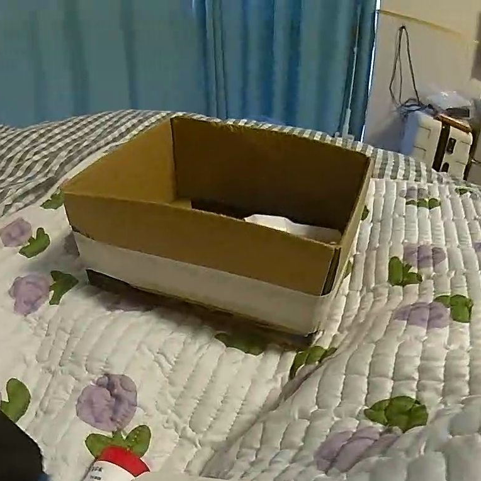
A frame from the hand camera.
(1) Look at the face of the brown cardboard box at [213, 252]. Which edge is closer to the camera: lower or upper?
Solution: Upper.
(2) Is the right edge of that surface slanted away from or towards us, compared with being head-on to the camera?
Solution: Towards.
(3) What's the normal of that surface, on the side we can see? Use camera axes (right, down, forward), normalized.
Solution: (-0.32, 0.49, -0.81)
